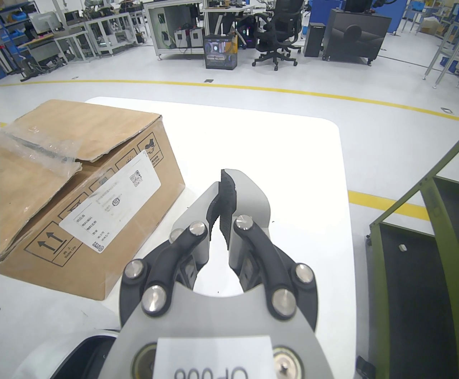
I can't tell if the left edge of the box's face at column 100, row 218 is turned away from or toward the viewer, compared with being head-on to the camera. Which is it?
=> Toward
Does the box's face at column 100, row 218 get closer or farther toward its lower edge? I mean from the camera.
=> Farther
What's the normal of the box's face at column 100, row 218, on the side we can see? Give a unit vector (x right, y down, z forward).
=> x=0.92, y=0.28, z=-0.27
